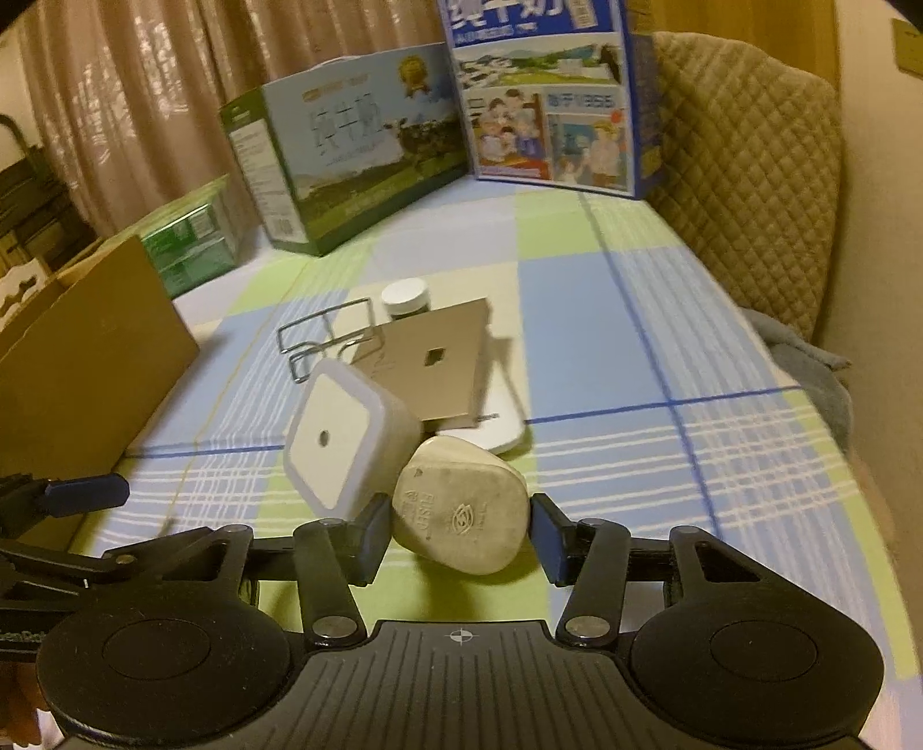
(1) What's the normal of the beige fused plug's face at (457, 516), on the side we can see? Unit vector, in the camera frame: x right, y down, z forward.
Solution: x=-0.12, y=-0.05, z=-0.99
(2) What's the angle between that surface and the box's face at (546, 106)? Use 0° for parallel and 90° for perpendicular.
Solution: 57°.
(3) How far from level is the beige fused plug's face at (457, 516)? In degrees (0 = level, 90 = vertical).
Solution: 44°.
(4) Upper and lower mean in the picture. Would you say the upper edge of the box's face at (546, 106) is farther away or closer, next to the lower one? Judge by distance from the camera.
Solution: Closer.
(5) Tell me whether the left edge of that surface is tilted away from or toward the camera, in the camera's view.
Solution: Away from the camera.
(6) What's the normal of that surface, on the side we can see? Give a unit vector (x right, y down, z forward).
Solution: x=-0.62, y=0.60, z=-0.50
